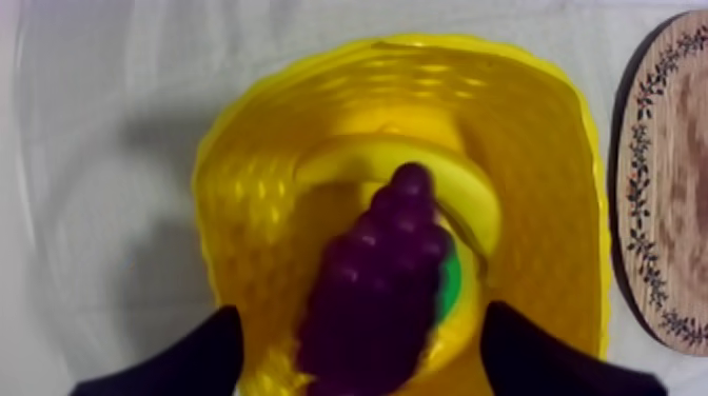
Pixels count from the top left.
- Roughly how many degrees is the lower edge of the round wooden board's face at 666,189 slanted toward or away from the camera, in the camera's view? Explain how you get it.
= Normal (right, down, forward): (-0.08, 0.11, -0.99)
Result: 7° away
